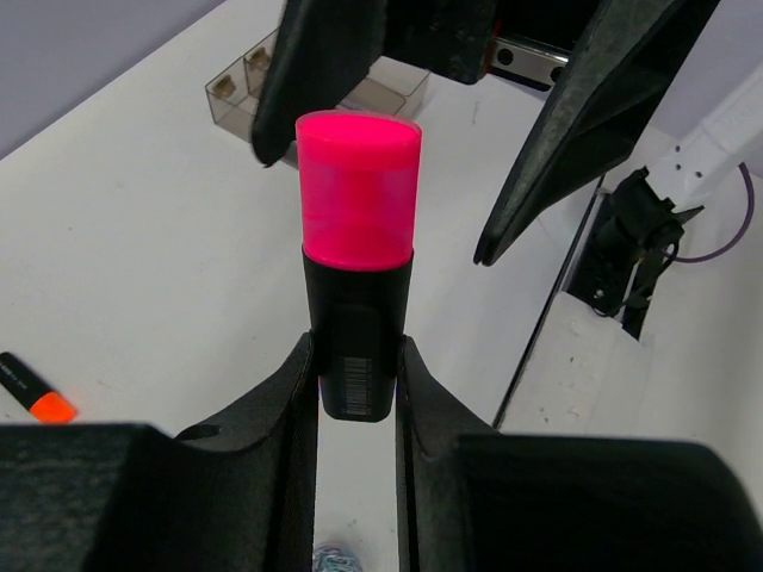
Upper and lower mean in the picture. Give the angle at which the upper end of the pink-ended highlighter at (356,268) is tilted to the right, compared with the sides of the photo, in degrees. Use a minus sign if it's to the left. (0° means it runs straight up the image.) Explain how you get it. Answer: Ends: upper (361,112); lower (353,421)
Result: 1
